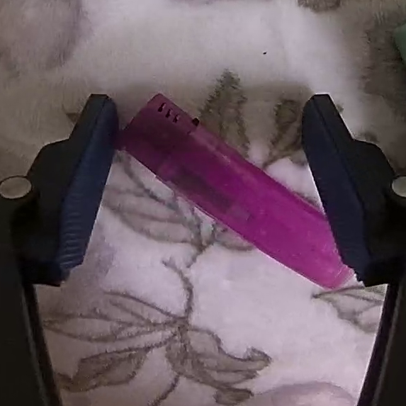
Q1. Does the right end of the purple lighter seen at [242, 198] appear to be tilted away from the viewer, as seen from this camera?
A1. yes

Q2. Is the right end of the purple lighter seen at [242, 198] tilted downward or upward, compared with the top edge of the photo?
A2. down

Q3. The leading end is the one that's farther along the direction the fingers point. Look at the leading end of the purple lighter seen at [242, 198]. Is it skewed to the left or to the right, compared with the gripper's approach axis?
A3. left

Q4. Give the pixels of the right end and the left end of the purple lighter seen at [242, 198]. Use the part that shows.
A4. [353, 273] and [135, 114]

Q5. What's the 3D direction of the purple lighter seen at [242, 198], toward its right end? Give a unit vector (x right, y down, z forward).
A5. x=0.78, y=0.62, z=0.08

